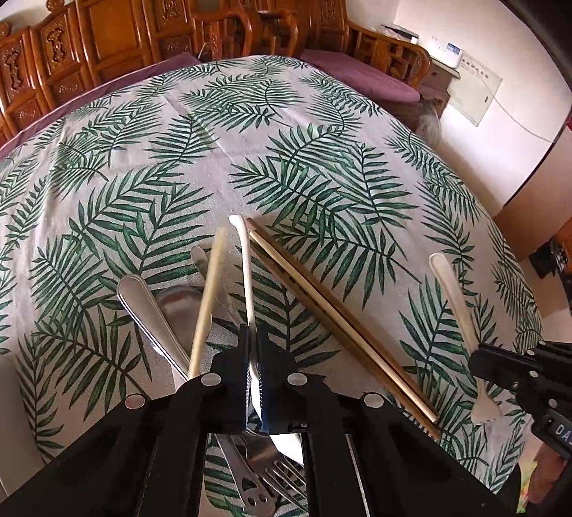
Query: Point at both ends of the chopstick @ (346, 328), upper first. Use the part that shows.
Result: (241, 225) and (443, 432)
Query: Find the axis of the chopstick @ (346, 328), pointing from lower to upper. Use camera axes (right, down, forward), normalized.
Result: [-0.70, -0.67, 0.25]
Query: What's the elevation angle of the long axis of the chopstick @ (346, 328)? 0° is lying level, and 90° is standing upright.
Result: 0 degrees
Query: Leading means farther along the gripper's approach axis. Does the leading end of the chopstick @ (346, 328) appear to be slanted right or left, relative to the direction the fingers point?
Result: left
